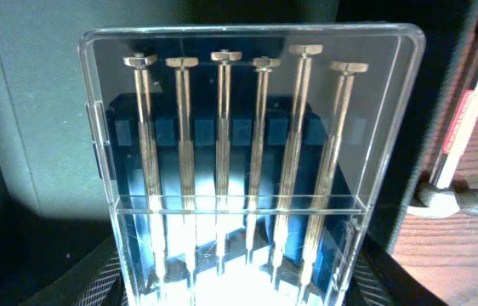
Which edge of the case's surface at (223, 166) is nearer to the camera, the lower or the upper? The upper edge
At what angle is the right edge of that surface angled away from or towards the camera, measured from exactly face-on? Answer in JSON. {"direction": "away", "degrees": 2}
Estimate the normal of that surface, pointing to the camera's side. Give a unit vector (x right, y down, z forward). (0.08, 0.35, -0.93)
